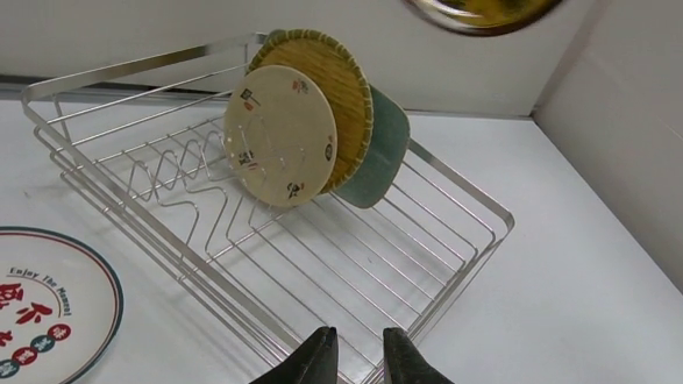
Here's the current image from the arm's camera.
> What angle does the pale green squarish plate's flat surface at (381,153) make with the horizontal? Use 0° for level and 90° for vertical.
76°
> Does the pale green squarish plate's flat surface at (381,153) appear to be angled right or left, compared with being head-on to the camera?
left
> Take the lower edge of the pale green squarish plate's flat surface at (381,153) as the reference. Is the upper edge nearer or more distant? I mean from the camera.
nearer
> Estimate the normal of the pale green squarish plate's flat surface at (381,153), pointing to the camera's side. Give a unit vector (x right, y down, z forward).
(-0.47, 0.23, -0.85)
